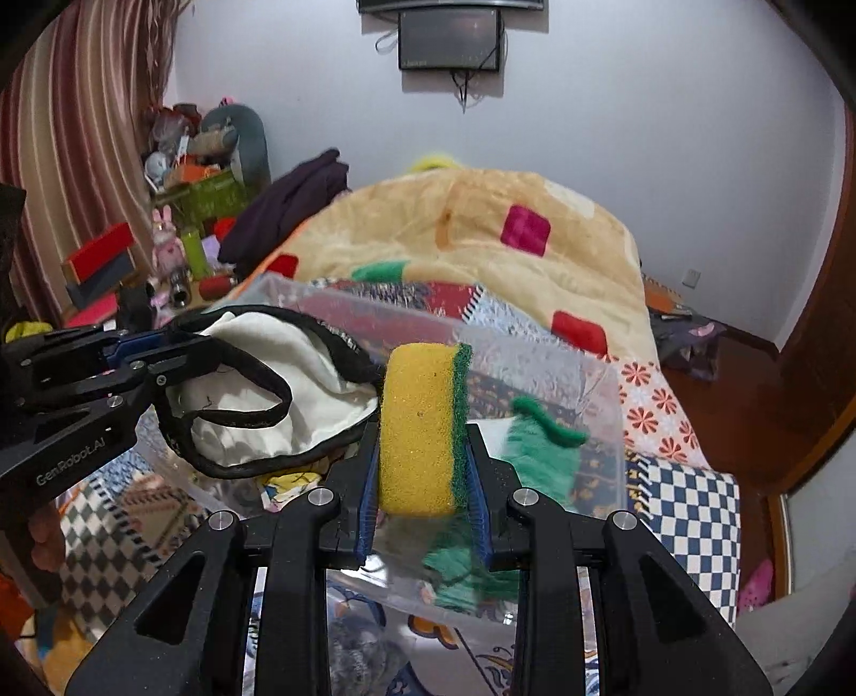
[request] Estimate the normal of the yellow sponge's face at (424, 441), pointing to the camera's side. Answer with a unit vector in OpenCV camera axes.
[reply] [0.07, -0.47, -0.88]
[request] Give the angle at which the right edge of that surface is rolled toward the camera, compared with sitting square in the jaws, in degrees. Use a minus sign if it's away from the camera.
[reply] -2
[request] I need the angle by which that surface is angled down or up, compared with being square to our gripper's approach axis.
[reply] 42 degrees up
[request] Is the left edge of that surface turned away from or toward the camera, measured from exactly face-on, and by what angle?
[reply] 4 degrees toward
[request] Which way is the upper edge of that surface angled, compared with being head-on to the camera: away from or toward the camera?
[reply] Away
